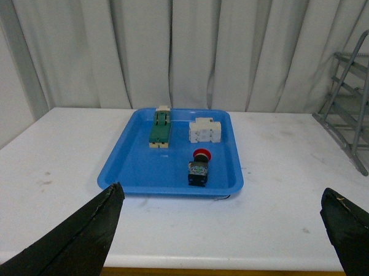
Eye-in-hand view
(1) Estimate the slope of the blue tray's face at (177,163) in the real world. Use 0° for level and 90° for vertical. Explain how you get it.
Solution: Normal (right, down, forward): x=-0.01, y=-0.84, z=-0.54
Up: x=-0.01, y=-0.85, z=-0.53
Result: 0 deg
